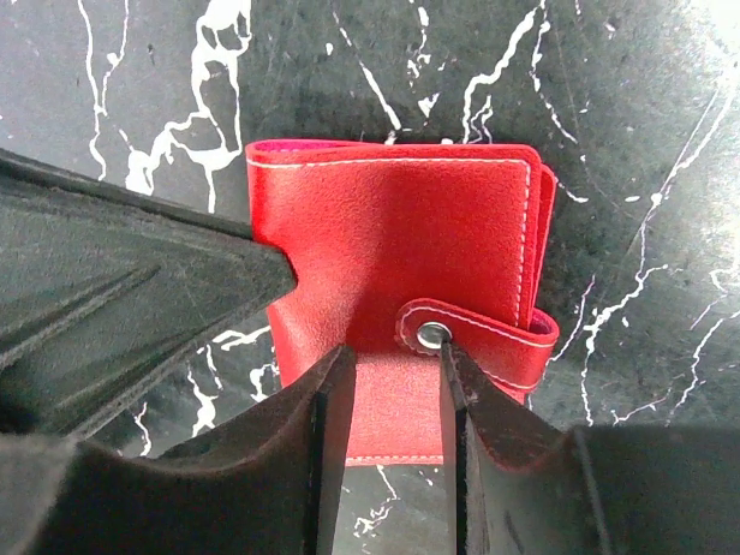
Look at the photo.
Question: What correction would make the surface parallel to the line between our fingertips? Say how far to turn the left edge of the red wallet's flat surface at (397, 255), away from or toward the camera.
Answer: Turn it toward the camera by 7 degrees.

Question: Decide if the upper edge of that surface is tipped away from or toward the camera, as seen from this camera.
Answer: Toward.

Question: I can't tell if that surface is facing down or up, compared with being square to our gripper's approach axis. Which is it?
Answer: Up.

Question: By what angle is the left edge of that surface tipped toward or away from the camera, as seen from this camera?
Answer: Away by 9 degrees.

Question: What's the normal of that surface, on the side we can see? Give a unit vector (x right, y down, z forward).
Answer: [-0.20, 0.41, -0.89]

